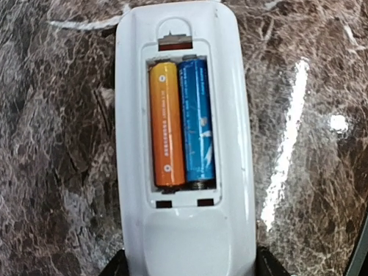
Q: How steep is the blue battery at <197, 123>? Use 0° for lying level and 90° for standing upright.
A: 0°
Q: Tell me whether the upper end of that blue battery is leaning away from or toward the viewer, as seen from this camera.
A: away
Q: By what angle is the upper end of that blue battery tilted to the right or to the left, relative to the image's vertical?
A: 4° left
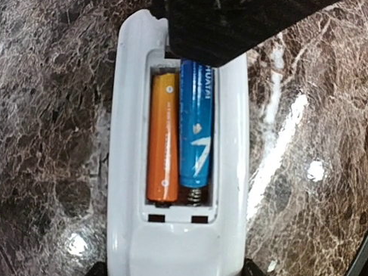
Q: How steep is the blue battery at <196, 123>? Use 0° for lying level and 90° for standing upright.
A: 6°
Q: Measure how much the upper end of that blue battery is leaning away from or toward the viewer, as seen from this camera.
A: 5° away
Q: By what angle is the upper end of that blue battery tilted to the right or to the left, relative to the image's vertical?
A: 1° right
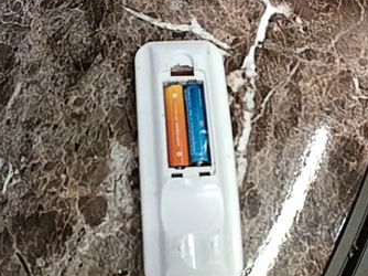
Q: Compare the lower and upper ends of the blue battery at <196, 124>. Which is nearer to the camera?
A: lower
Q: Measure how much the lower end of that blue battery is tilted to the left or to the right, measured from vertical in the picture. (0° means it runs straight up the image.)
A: 5° right
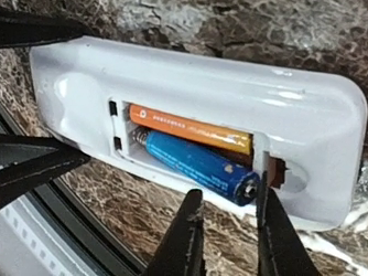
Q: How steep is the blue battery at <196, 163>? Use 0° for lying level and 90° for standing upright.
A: 10°
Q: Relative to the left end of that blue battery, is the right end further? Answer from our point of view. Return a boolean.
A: false
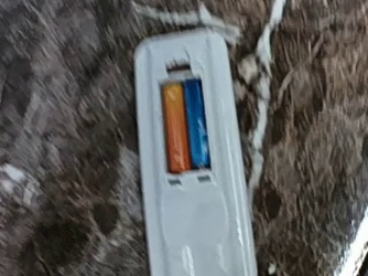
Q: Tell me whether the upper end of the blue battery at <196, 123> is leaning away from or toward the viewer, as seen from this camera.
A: away
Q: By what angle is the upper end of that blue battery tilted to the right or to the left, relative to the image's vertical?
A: 6° left
